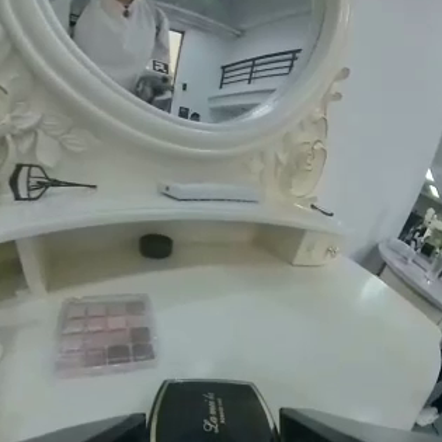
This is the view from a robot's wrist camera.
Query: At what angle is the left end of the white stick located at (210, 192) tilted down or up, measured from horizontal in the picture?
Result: up by 2°
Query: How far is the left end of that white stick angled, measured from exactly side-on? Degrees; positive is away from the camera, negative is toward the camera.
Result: -47
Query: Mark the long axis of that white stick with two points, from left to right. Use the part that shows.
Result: (159, 192) and (260, 196)
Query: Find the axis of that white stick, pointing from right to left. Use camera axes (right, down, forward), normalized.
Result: (-0.69, 0.05, -0.72)
